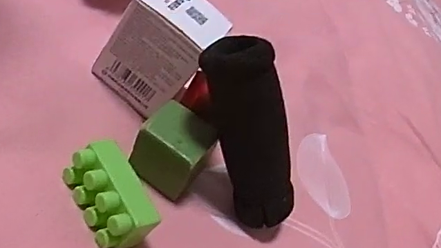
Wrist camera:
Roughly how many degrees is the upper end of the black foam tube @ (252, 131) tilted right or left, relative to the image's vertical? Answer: 9° left
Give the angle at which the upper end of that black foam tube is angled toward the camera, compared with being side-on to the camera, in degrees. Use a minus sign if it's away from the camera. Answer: 30
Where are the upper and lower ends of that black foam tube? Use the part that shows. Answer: (233, 35) and (263, 228)
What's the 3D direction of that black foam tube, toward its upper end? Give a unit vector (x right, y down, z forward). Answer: x=-0.17, y=-0.87, z=-0.45
